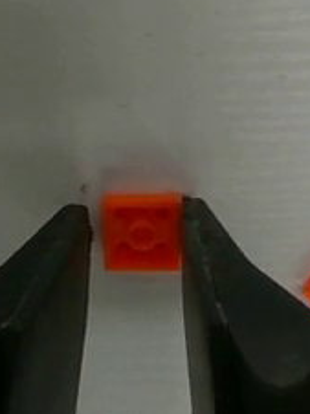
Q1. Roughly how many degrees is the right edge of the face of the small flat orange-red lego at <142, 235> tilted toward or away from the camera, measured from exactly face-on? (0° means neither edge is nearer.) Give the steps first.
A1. Normal (right, down, forward): (-0.06, 0.36, -0.93)
Result: 5° toward the camera

